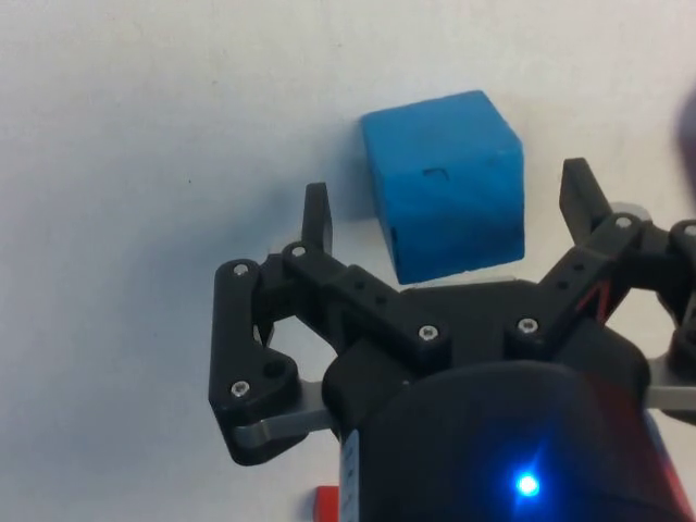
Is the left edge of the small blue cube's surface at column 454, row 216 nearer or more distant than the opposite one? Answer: Nearer
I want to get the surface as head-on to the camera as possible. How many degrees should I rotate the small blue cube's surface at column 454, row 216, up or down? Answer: Turn it up by 32°
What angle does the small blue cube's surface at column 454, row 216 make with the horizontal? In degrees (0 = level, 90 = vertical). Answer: 2°
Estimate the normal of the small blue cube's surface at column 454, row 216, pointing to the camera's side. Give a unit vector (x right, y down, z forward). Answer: (0.08, 0.57, -0.82)
